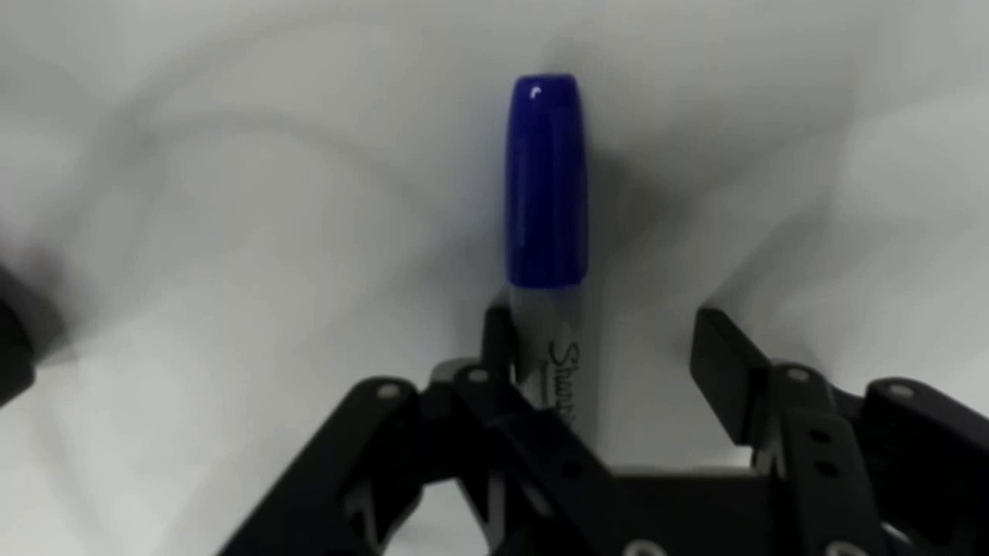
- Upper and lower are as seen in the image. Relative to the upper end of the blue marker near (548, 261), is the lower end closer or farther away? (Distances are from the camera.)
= Farther away
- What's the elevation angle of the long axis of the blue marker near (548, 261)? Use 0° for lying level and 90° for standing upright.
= 1 degree
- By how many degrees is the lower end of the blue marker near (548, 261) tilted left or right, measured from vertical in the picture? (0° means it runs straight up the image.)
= 2 degrees right
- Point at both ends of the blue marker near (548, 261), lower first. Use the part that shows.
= (555, 444) and (542, 74)
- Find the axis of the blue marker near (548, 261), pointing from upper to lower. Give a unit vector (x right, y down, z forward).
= (0.07, 0.92, 0.39)
